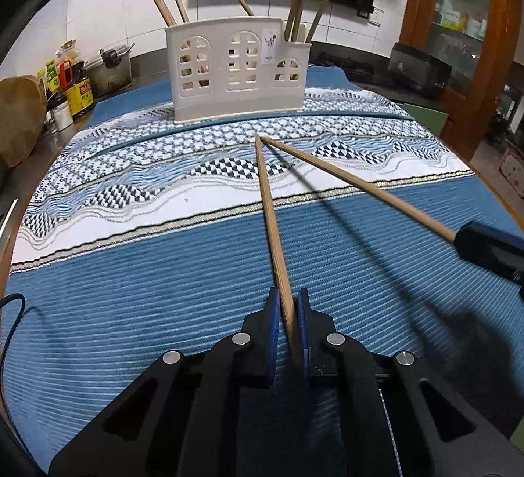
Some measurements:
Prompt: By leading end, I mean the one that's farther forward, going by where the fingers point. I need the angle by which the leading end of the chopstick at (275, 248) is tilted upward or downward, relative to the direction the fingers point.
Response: upward by 38°

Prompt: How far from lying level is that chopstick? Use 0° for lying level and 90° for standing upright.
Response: 1°

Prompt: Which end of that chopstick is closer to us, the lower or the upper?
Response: the lower end

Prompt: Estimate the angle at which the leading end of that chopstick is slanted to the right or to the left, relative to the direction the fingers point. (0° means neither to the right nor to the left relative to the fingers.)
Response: to the left by 13°

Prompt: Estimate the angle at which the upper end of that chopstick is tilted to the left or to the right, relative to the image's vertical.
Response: to the left by 11°

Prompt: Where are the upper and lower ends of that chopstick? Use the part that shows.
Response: (256, 135) and (298, 359)

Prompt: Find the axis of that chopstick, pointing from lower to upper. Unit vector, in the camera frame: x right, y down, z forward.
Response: x=-0.11, y=-0.79, z=0.61

